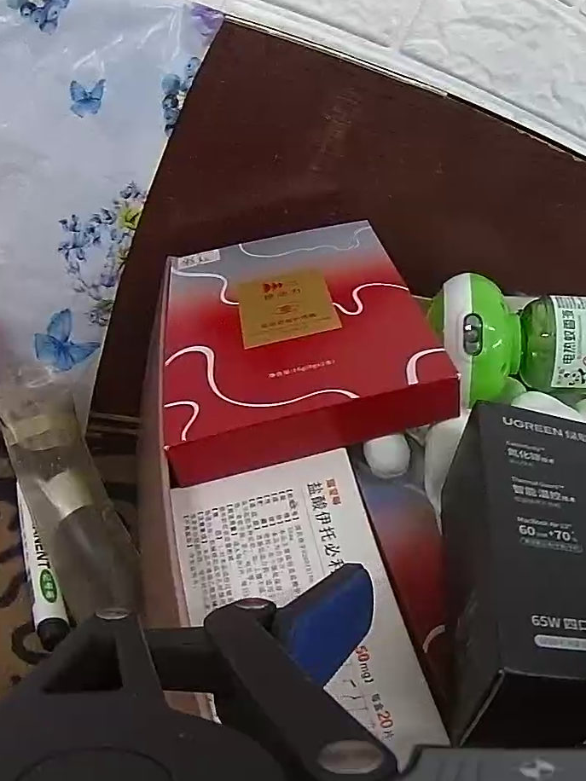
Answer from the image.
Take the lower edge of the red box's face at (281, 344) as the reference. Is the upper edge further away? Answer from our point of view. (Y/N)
Y
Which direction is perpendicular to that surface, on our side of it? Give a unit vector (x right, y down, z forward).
[-0.15, -0.76, -0.63]
